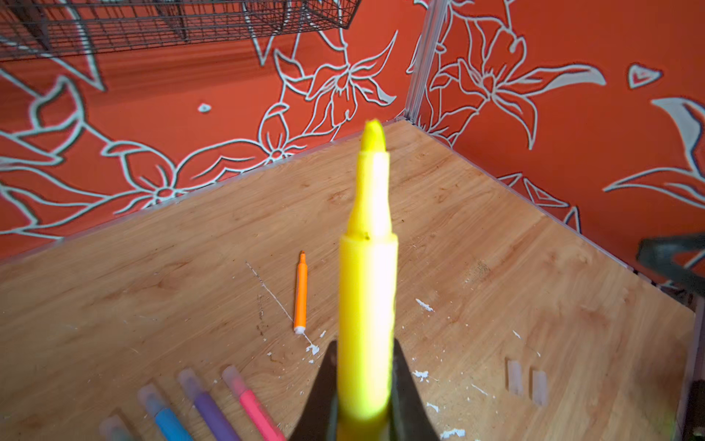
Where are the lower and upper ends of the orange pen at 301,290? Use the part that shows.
300,334 and 303,251
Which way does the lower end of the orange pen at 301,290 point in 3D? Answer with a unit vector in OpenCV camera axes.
[0.10, 0.76, -0.64]
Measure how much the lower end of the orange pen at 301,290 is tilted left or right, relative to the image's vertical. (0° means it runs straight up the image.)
left by 2°
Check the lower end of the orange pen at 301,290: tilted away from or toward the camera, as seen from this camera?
toward
